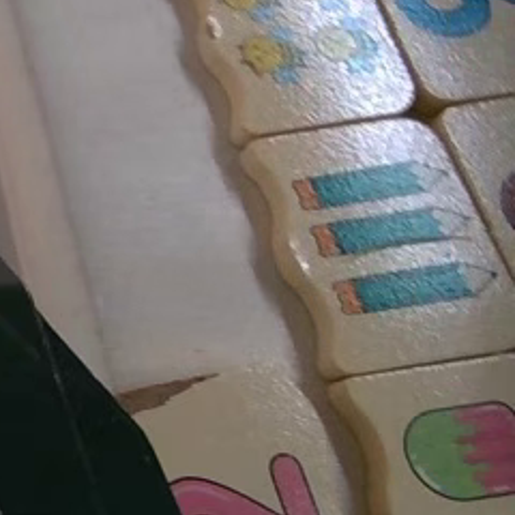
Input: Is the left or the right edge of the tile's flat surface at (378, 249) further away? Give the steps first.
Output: Normal (right, down, forward): x=0.32, y=-0.32, z=-0.89
Result: right
